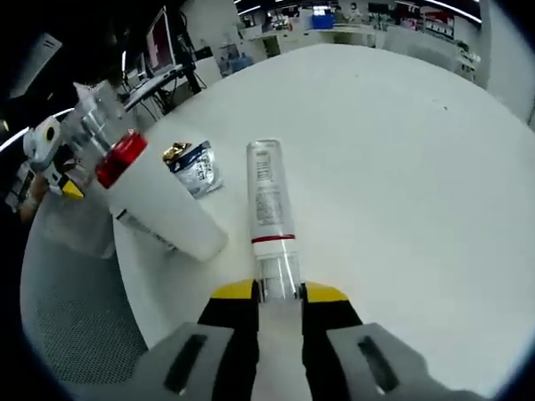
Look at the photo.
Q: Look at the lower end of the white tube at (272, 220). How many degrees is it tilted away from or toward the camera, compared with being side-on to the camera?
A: Toward the camera by 21°.
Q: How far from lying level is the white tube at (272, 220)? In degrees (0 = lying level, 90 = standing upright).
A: 13°.
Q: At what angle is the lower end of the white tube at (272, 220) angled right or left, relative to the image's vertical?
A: Right by 7°.
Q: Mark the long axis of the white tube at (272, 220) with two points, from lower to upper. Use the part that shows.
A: (283, 300) and (262, 139)
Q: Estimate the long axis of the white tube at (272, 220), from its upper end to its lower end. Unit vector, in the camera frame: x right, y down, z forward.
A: x=0.11, y=0.91, z=-0.40
